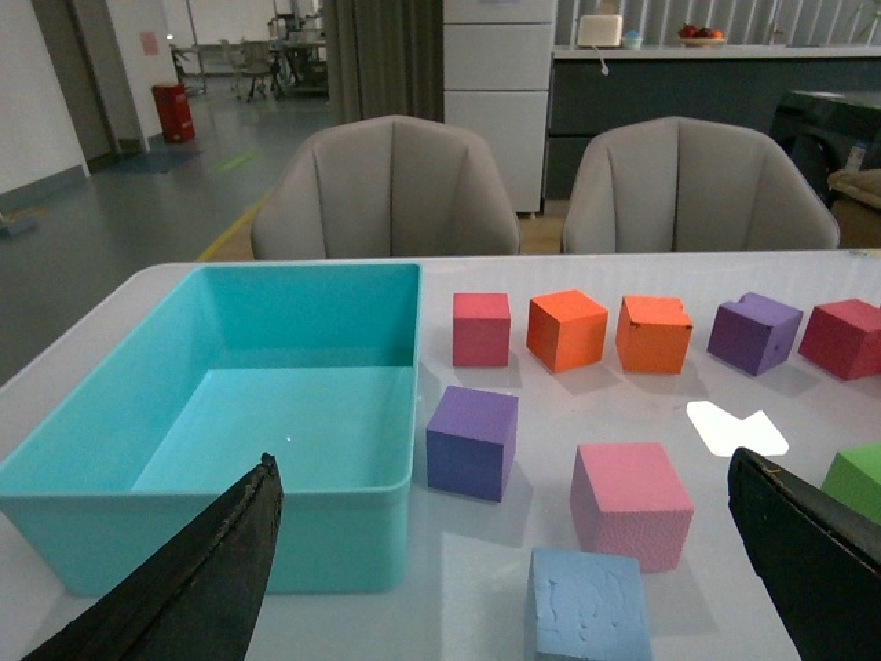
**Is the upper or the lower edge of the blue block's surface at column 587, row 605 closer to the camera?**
The lower edge

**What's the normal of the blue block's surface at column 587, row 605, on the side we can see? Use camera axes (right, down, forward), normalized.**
(-0.01, -0.85, -0.52)

